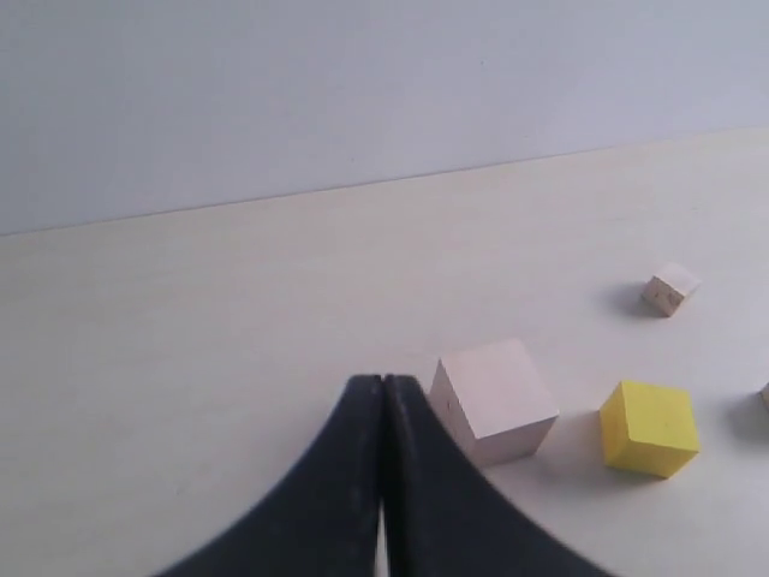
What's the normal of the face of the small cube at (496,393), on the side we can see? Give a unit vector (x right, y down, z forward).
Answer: (0.08, -0.62, -0.78)
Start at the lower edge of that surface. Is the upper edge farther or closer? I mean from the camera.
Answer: farther
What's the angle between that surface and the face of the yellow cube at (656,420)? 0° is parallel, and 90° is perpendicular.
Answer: 0°
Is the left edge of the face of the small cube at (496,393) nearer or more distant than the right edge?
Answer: nearer
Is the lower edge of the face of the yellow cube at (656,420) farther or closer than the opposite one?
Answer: closer
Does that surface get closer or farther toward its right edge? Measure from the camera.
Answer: farther
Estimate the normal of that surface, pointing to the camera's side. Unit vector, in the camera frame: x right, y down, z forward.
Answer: (0.07, -0.62, -0.78)
